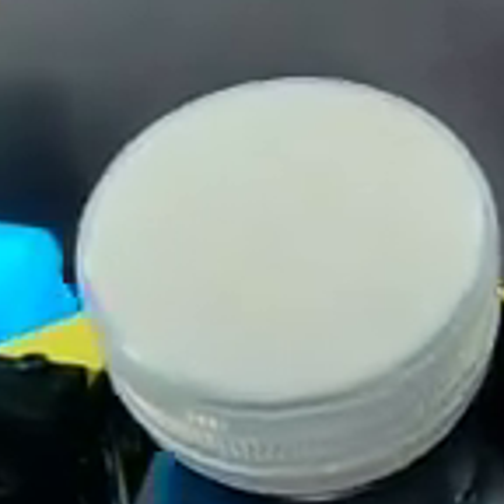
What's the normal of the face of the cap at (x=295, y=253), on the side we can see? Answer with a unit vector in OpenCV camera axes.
x=-0.16, y=-0.44, z=-0.89
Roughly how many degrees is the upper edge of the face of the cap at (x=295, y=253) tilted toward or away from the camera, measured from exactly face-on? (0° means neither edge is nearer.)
Away by 26°.
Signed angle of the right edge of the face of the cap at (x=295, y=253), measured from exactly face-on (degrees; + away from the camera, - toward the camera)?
-7
